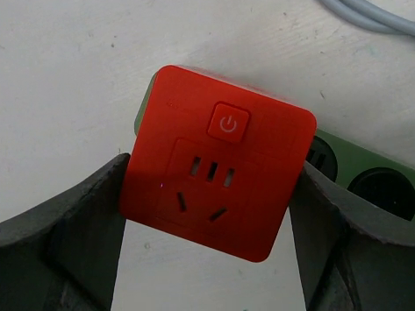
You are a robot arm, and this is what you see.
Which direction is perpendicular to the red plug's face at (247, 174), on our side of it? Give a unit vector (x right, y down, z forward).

(-0.10, 0.19, -0.98)

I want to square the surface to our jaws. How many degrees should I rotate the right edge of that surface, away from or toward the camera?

turn it away from the camera by 3 degrees

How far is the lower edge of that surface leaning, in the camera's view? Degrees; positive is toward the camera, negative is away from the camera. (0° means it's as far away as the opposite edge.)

-14

